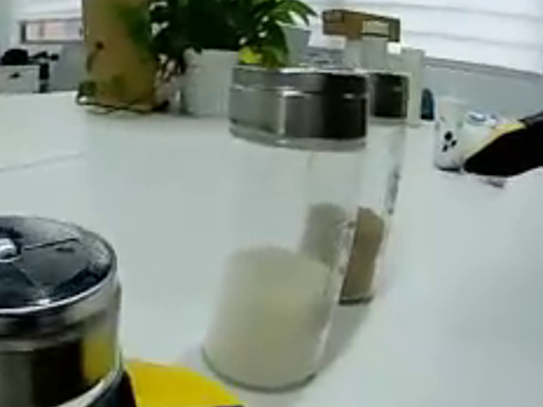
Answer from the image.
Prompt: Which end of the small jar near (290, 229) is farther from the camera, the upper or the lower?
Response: Lower.

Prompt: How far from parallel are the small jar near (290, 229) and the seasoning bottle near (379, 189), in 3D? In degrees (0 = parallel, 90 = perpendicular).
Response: 2 degrees.

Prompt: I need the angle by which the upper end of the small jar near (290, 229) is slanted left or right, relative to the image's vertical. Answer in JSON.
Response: {"direction": "right", "degrees": 7}

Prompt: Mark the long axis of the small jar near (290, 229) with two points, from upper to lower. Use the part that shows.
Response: (300, 67) and (261, 389)

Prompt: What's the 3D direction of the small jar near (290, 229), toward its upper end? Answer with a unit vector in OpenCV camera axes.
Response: [0.08, -0.96, -0.28]

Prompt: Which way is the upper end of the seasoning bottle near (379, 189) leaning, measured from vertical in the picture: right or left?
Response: Right.

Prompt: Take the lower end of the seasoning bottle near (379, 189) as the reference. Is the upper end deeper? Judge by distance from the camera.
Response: No.

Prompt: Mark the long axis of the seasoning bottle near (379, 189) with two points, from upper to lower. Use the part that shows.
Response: (389, 72) and (355, 305)

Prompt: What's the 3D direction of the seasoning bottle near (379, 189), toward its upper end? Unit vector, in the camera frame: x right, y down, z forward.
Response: [0.11, -0.95, -0.29]

